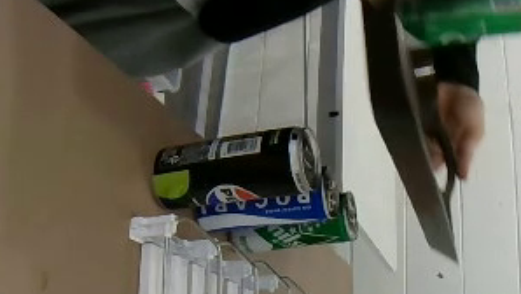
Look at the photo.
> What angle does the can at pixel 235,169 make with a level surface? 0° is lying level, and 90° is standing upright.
88°
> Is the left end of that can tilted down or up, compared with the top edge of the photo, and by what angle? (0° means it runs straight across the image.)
9° down
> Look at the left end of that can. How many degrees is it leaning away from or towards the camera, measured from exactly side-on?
23° away from the camera
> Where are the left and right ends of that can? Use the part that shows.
153,184 and 318,157
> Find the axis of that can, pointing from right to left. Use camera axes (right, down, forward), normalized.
x=-0.93, y=0.14, z=0.34
